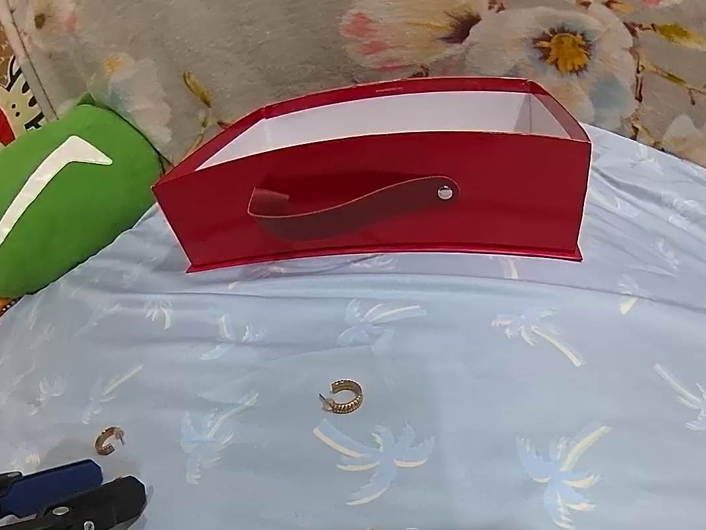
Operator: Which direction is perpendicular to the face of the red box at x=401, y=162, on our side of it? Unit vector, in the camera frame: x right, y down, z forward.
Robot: x=-0.20, y=0.58, z=-0.79
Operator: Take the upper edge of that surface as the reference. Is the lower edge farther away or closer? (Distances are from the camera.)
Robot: farther away
